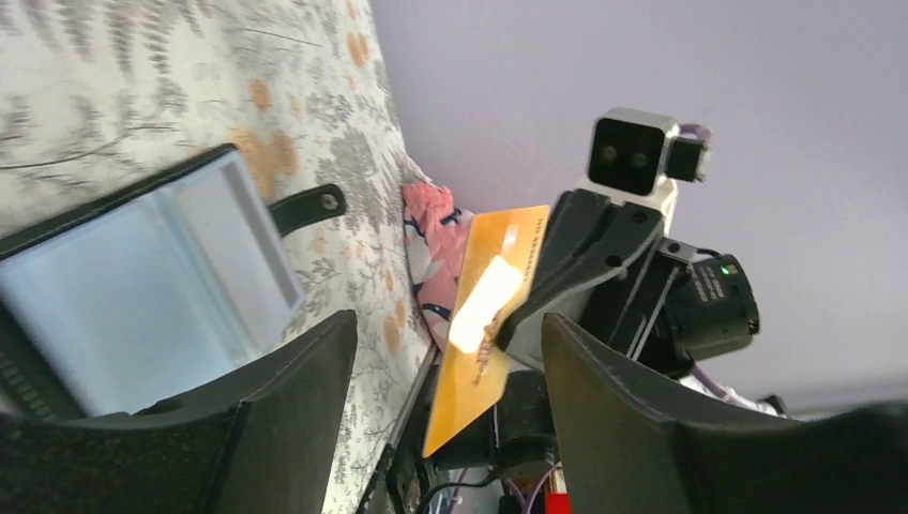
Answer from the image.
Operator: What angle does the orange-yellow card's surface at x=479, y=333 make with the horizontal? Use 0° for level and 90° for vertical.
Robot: 39 degrees
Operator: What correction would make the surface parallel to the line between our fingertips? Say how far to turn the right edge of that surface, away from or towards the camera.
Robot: Turn it 48 degrees towards the camera
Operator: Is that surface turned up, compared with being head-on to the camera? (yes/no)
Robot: No
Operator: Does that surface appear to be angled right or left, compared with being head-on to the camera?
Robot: Right
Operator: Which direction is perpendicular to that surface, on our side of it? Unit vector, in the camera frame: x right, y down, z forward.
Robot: [0.74, 0.29, -0.61]
